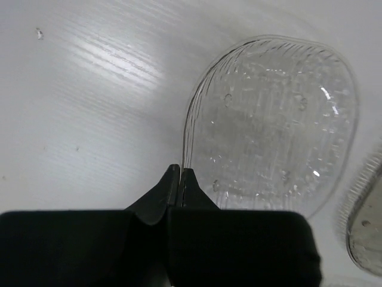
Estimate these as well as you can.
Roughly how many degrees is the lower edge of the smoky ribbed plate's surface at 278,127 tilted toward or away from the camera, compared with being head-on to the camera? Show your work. Normal (right, down, forward): x=0.06, y=0.30, z=-0.95
Result: Away by 15°.
